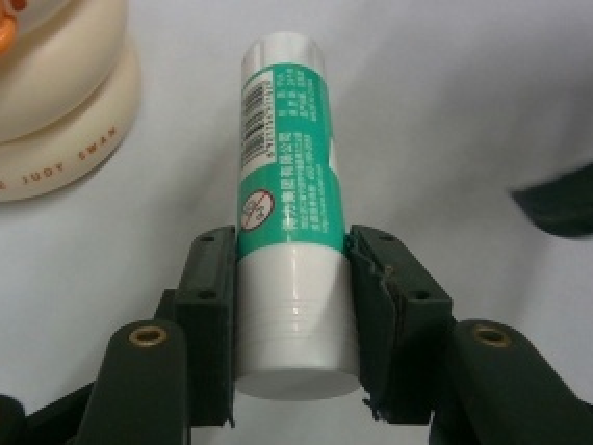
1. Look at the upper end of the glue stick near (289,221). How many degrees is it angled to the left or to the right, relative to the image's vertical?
left by 2°
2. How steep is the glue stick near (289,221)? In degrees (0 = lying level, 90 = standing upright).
5°
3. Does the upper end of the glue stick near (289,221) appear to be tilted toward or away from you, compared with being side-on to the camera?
away
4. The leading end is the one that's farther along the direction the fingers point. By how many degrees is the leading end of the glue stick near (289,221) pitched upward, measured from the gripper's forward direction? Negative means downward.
45
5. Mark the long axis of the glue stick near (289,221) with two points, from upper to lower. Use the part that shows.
(283,33) and (294,400)
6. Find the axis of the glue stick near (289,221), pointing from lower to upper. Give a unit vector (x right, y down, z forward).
x=-0.03, y=-0.86, z=0.51
